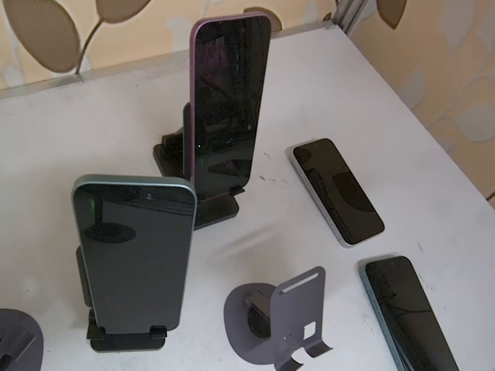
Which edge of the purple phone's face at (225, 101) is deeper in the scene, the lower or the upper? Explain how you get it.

Normal (right, down, forward): (0.55, 0.51, -0.67)
Result: Lower

